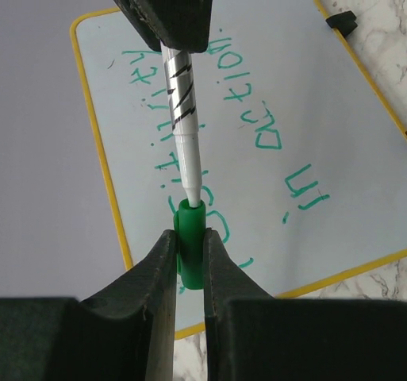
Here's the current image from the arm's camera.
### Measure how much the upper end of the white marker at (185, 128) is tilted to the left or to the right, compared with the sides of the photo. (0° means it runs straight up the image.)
left by 7 degrees

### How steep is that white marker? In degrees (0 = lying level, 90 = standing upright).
18 degrees

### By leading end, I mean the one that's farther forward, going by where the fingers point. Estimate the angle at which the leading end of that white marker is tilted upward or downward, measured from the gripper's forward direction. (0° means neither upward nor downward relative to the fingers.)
up by 58 degrees

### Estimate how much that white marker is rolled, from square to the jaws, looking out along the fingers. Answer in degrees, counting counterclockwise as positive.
7

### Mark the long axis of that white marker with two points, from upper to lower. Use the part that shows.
(175, 43) and (195, 207)

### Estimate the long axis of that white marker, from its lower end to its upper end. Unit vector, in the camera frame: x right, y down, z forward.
[-0.11, -0.95, -0.30]

